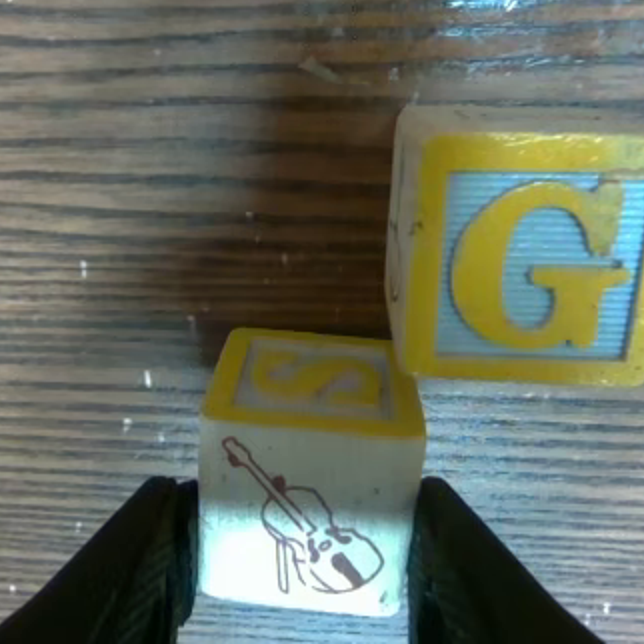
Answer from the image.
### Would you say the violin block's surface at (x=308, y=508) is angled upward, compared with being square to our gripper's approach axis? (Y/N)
Y

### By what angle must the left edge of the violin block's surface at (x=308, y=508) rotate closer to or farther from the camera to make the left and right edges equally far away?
Turn it 4 degrees closer to the camera

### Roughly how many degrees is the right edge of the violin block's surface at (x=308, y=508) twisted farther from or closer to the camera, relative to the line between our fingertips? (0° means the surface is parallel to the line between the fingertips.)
5 degrees closer

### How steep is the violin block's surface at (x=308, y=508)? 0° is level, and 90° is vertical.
3 degrees

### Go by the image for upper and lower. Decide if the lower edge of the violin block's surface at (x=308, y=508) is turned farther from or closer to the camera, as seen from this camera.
Farther

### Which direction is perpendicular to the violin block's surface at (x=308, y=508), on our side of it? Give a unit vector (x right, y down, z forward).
x=-0.03, y=0.33, z=-0.94

